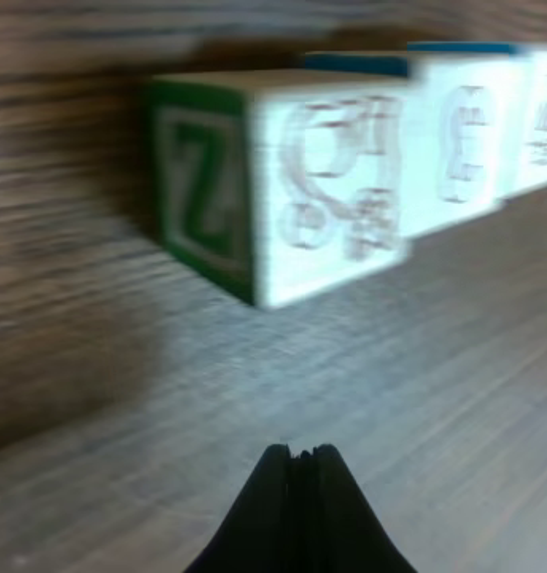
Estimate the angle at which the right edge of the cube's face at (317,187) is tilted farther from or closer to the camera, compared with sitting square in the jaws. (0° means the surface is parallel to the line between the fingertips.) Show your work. Normal (right, down, forward): [0.59, 0.32, -0.74]
Line between the fingertips: [1.00, 0.01, -0.07]
Result: Farther from the camera by 39°
